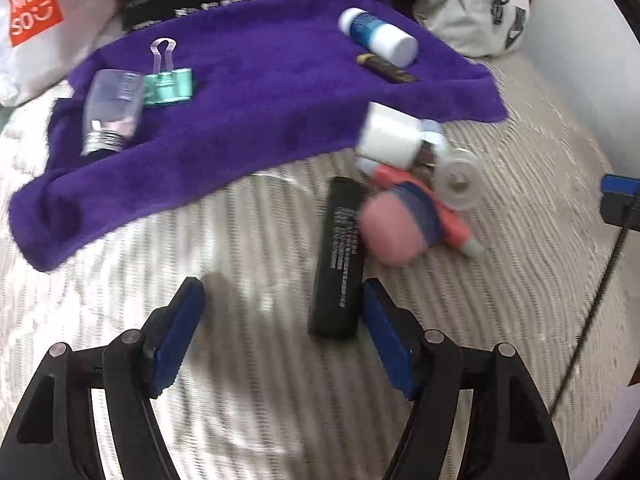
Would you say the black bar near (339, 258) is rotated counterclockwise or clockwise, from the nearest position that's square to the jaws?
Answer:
Clockwise.
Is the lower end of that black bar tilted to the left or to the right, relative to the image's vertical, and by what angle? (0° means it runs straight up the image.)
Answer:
5° to the left.
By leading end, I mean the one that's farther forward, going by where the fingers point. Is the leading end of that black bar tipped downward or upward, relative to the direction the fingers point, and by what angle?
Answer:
46° upward.
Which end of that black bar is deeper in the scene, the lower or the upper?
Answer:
The upper end.
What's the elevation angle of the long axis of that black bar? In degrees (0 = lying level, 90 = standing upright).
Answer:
1°.
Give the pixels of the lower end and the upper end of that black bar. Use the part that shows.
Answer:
(331, 339) and (344, 177)
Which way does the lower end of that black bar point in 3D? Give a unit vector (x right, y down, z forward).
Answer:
[-0.10, 0.91, -0.40]
